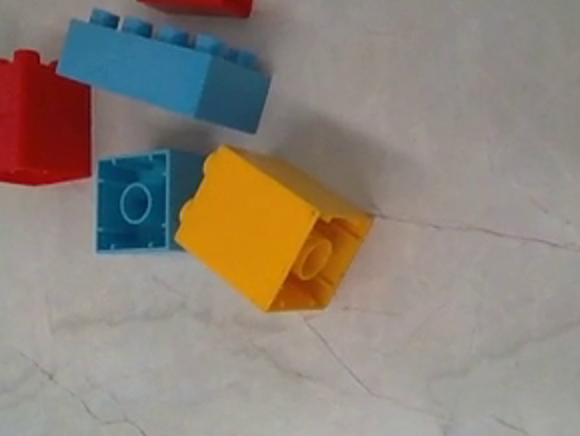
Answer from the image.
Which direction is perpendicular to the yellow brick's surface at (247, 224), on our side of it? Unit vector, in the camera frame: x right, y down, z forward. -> (-0.54, -0.07, -0.84)
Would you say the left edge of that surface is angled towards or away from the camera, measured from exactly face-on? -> Away from the camera.
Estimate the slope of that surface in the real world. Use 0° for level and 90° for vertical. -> 0 degrees.
